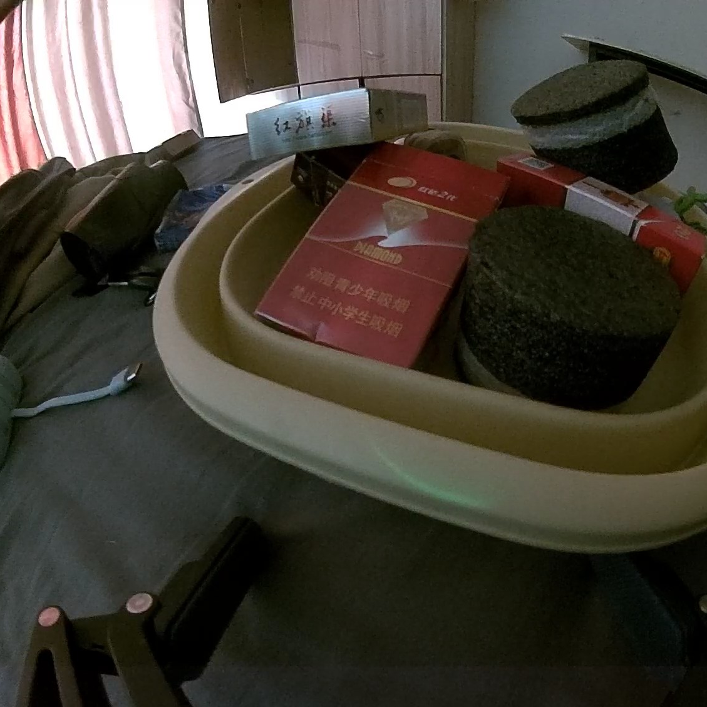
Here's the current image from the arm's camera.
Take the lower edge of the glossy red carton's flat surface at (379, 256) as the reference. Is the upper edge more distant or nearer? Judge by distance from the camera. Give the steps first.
Normal (right, down, forward): [-0.15, -0.36, -0.92]
Result: More distant.
